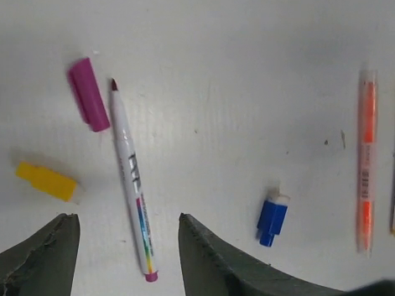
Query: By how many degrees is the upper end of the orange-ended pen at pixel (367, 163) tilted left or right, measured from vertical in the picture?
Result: right by 2 degrees
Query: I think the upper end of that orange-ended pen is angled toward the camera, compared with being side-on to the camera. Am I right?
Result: yes
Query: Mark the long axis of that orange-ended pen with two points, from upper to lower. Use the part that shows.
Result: (369, 70) and (364, 254)
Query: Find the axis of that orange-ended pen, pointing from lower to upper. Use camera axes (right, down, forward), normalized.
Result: x=-0.11, y=-0.98, z=-0.17
